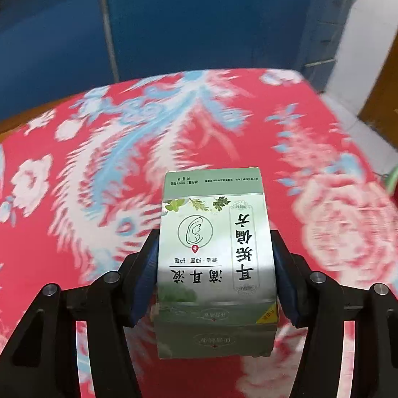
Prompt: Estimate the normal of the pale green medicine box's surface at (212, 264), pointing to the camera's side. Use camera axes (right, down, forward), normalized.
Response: (-0.13, -0.49, -0.86)

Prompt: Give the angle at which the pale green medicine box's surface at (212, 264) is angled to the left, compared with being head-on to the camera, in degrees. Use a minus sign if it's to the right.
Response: 4

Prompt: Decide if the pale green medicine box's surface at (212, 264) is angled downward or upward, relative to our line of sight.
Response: up

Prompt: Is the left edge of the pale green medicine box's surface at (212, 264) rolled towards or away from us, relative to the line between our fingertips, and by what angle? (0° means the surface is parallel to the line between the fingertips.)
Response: away by 4°

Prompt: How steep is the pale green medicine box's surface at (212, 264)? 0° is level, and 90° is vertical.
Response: 6°

